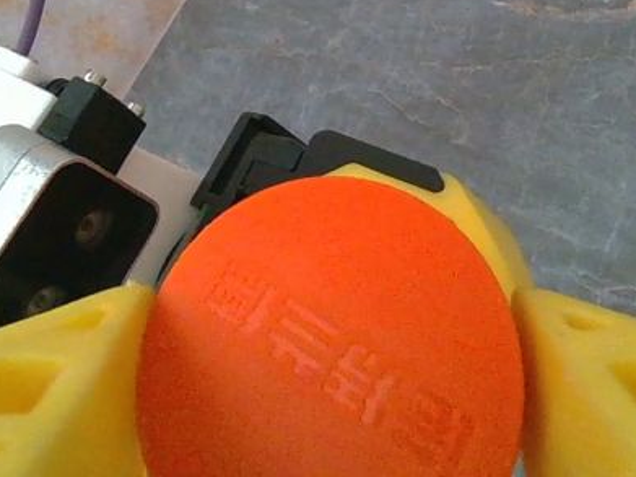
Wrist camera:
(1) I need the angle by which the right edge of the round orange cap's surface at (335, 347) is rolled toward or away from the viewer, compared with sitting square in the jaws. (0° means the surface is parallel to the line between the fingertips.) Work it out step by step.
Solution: Normal (right, down, forward): [-0.11, -0.20, -0.97]
Line between the fingertips: [1.00, 0.00, -0.03]
Result: Toward the viewer by 5°.
